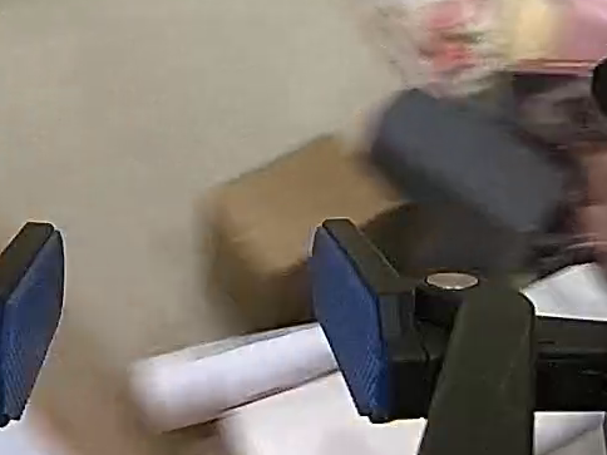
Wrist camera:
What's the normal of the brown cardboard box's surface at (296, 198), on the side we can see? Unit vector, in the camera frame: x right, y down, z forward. (0.13, -0.50, -0.86)
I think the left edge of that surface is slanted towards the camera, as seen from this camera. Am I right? Yes.
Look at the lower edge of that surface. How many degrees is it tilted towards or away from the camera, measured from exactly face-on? 32° towards.
